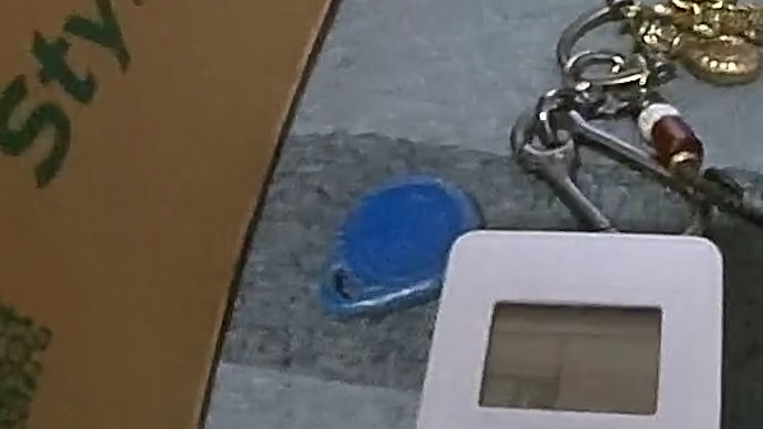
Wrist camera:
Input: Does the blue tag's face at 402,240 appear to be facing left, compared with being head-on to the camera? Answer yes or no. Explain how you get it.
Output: Normal (right, down, forward): [-0.33, -0.55, -0.77]
Result: yes
